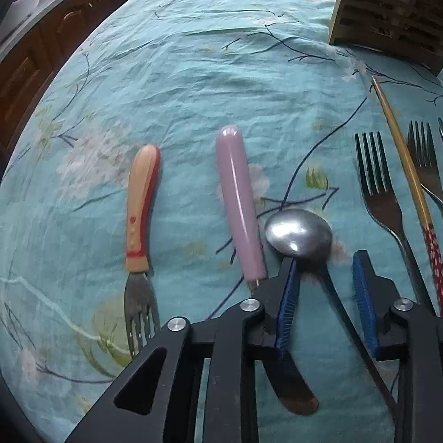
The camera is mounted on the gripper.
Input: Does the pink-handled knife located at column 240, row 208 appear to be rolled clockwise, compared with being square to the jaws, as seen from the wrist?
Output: Nope
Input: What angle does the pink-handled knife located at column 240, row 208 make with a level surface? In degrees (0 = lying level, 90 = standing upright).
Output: 1 degree
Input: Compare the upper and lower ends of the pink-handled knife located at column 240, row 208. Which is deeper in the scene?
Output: Upper
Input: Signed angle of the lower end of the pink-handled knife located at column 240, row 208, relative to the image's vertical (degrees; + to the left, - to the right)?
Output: -11
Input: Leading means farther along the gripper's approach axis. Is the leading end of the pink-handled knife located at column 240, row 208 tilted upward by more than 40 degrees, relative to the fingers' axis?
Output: Yep
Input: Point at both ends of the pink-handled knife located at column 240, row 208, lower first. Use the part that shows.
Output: column 259, row 290 and column 227, row 125
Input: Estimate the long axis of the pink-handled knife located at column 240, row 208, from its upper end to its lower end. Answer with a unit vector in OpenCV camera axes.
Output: [0.15, 0.92, -0.35]
